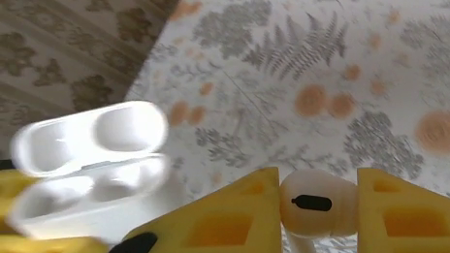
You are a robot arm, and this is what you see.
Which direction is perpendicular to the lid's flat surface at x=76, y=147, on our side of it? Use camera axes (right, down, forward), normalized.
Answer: [-0.25, 0.15, -0.96]
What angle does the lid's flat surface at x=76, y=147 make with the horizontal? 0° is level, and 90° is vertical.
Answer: 41 deg
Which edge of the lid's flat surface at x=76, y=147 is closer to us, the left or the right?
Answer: the right edge
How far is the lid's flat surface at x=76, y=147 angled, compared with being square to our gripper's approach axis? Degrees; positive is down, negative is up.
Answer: -28
